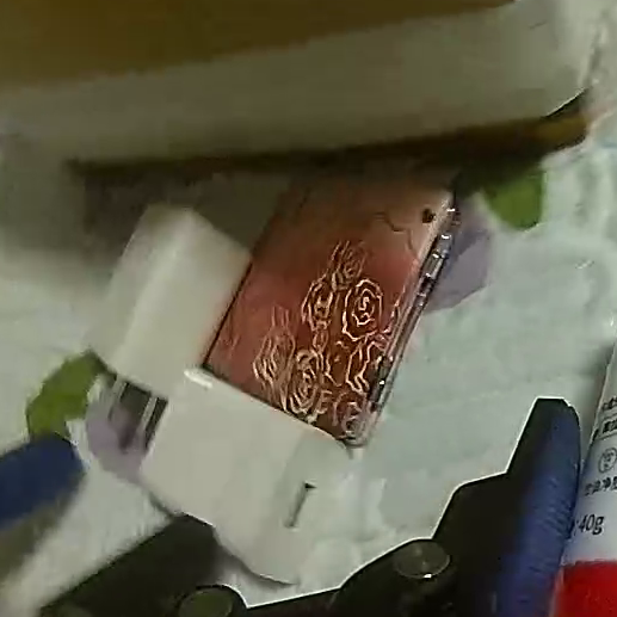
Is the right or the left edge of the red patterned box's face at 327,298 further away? the left edge
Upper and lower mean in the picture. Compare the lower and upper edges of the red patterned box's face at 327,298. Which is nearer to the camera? the lower edge
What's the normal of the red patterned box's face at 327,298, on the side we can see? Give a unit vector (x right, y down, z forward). x=-0.59, y=-0.35, z=-0.72
